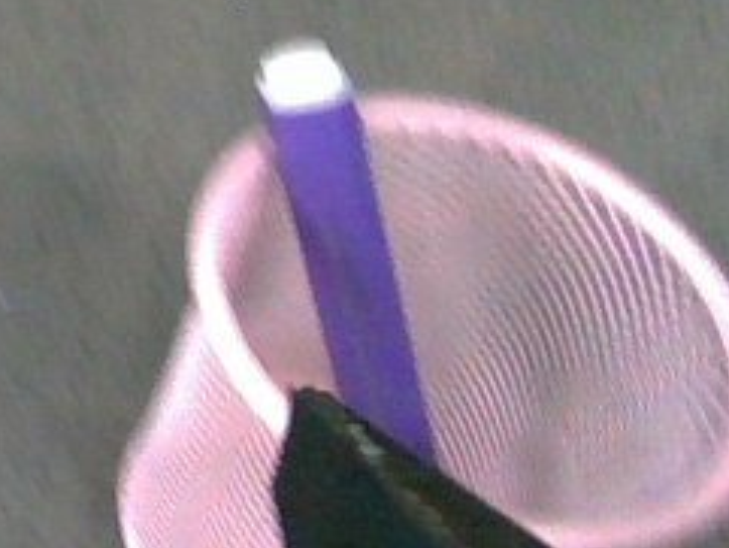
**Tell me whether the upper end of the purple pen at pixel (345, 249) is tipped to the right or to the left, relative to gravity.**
Left

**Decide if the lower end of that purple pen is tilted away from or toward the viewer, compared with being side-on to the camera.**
Away

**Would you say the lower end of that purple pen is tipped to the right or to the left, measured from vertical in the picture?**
Right

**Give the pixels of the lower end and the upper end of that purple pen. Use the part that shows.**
(400, 466) and (293, 42)

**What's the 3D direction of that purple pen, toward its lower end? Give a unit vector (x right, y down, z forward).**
[0.17, 0.82, 0.55]

